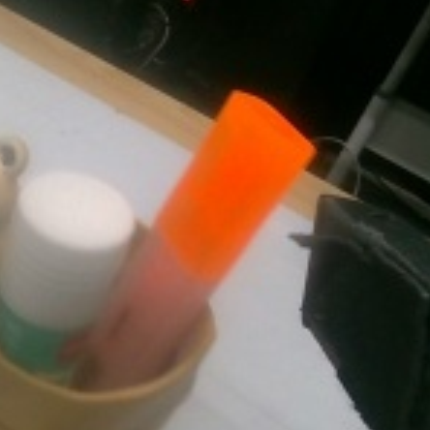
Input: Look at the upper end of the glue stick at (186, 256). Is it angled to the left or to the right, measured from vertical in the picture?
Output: to the right
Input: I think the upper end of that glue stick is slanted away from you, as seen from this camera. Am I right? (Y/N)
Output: N
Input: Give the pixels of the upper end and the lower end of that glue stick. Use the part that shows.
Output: (277, 109) and (95, 400)
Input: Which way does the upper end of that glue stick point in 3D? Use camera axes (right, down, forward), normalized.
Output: [0.50, -0.81, -0.32]
